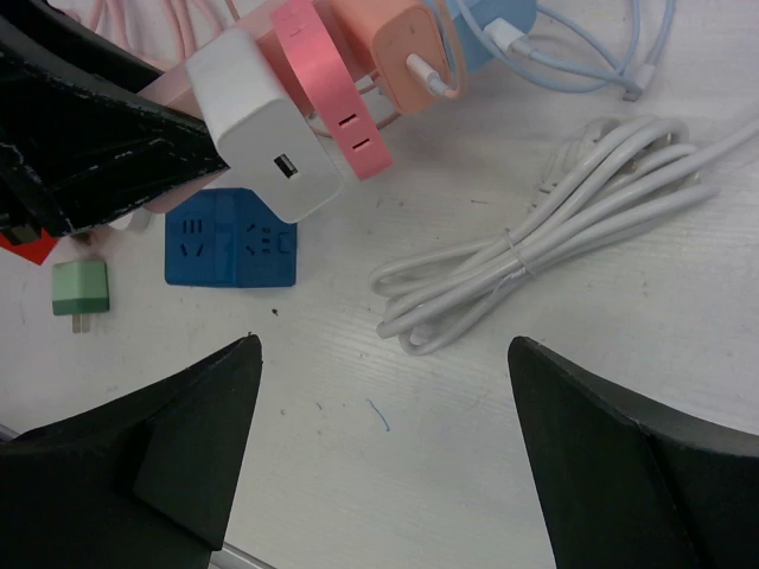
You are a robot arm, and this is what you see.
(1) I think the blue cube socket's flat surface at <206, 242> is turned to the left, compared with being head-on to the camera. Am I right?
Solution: Yep
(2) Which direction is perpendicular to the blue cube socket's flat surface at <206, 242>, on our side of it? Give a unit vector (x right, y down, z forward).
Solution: x=-0.40, y=-0.01, z=-0.92
